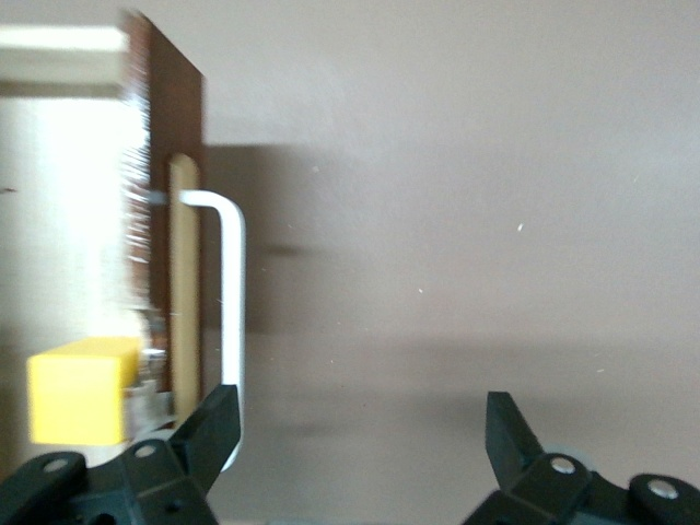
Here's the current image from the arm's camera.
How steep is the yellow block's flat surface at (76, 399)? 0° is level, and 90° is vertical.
1°.
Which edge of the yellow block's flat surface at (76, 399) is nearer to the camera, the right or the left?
The right edge.
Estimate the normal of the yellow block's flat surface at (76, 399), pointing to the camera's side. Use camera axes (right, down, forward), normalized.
x=-0.08, y=0.06, z=-0.99
